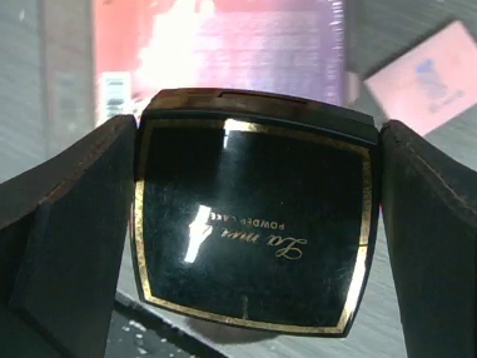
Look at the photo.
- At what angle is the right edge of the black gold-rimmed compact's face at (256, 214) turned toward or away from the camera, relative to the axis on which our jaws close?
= Toward the camera by 5 deg.
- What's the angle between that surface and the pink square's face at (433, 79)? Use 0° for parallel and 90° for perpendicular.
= 12 deg.
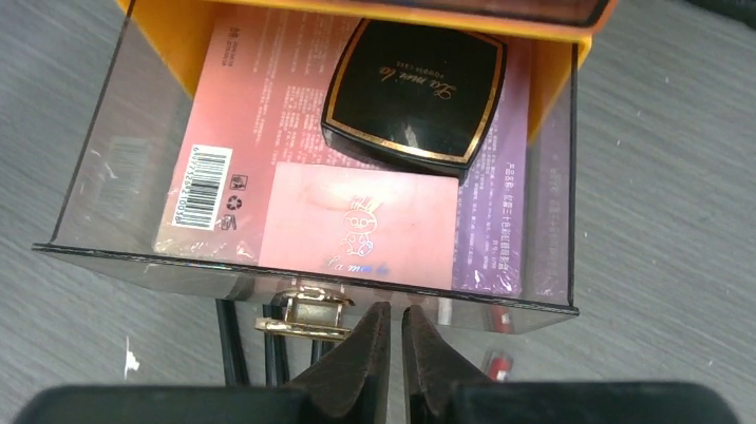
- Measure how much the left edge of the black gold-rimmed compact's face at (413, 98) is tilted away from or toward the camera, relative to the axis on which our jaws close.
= Toward the camera by 1 deg.
